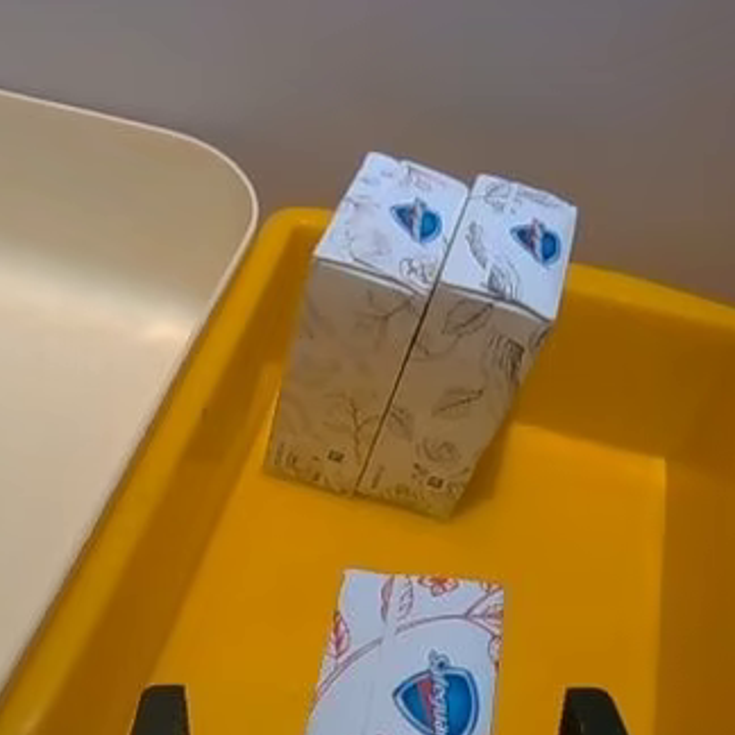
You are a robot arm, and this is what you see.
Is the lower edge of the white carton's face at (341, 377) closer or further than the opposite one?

Further

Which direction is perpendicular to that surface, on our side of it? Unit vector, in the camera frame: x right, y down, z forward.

[-0.23, 0.65, -0.73]

